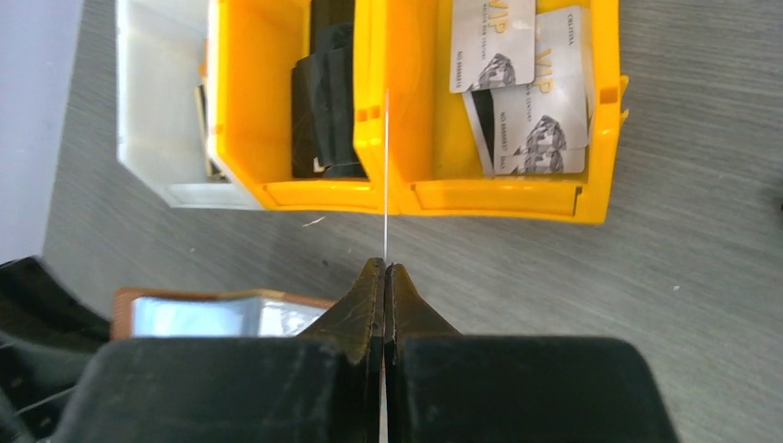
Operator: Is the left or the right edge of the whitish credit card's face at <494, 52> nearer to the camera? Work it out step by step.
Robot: Normal (right, down, forward): (-0.47, -0.03, -0.88)
Result: Right
